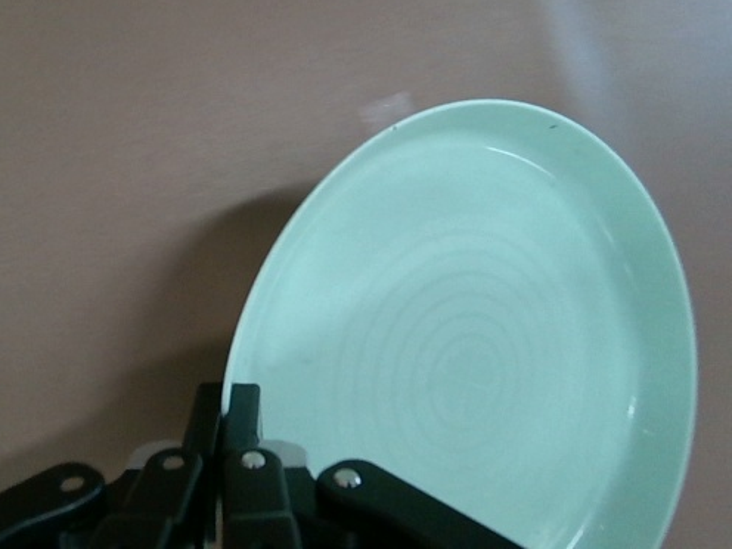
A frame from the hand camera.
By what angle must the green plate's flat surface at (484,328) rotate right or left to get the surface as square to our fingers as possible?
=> Turn it left by 21°.
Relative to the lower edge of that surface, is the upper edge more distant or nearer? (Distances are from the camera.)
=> Nearer.
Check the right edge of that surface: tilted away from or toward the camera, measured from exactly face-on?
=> Away from the camera.
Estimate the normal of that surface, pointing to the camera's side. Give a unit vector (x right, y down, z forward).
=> [0.51, 0.11, -0.85]
